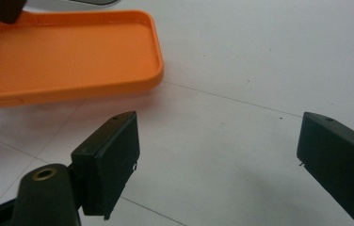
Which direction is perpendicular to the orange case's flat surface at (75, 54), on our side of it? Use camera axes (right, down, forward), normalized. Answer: x=0.10, y=-0.45, z=-0.89
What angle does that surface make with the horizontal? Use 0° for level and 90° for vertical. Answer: 16 deg
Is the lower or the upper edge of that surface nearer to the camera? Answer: lower
